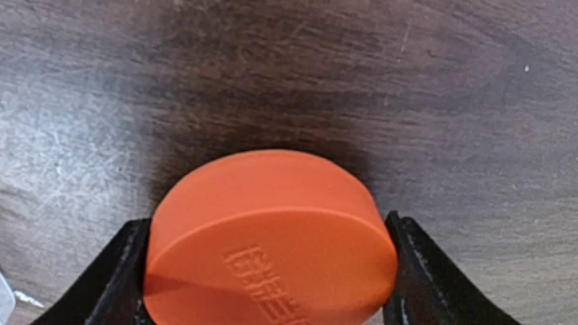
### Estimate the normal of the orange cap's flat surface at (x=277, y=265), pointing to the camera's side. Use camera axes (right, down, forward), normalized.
[0.14, 0.48, -0.87]

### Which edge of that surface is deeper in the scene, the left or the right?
the right edge

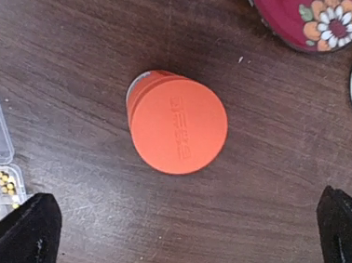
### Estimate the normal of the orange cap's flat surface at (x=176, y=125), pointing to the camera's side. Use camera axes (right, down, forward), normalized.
[0.17, 0.22, -0.96]

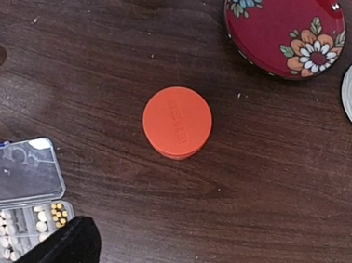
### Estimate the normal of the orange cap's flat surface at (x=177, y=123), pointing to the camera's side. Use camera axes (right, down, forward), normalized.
[0.01, -0.12, -0.99]

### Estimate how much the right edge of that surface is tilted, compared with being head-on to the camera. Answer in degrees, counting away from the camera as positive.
1

